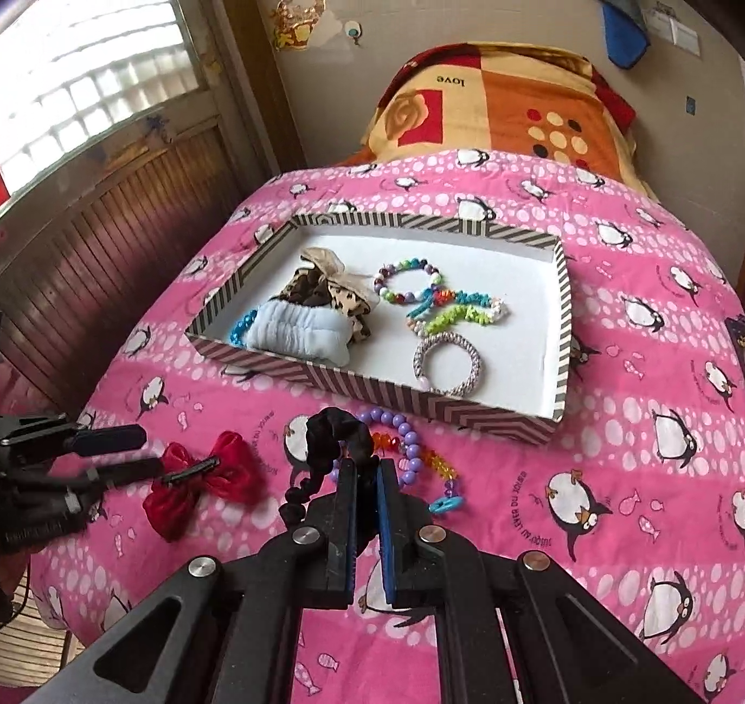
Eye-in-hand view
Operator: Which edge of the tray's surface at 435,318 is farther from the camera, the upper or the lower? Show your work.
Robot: Normal (right, down, forward): (-0.15, -0.64, -0.75)
Result: Upper.
